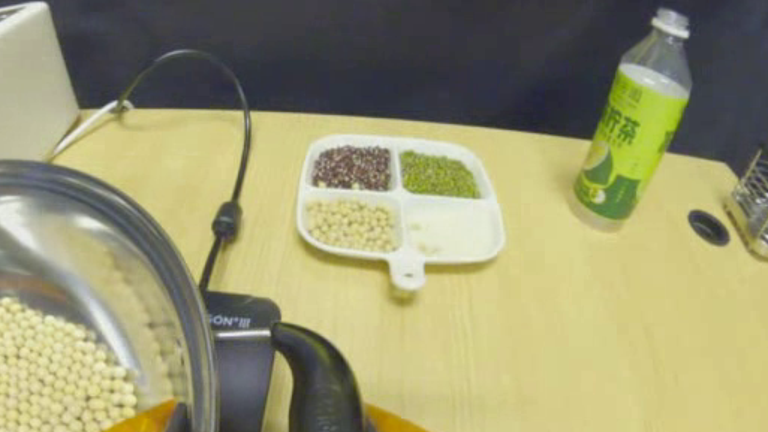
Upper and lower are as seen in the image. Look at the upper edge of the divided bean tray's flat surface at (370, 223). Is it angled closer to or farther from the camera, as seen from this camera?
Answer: farther
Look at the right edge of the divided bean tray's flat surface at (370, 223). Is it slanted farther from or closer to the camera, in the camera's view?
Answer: farther
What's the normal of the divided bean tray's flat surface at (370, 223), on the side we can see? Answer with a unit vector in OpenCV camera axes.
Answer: [0.13, -0.71, -0.69]
